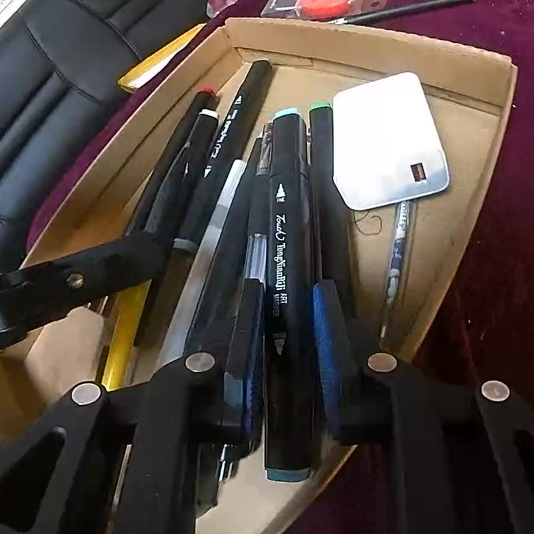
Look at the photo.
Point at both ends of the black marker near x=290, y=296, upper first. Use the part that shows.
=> x=291, y=109 and x=288, y=481
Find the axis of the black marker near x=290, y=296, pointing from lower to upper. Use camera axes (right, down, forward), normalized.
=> [0.03, -0.94, 0.35]
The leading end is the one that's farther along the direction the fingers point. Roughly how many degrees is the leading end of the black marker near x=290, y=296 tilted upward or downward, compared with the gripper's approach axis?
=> Up by 43°.
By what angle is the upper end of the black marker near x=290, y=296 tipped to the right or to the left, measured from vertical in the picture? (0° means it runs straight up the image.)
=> 0°.
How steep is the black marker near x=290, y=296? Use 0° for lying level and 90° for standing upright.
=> 1°.
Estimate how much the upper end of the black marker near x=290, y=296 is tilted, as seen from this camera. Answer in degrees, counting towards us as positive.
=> -21
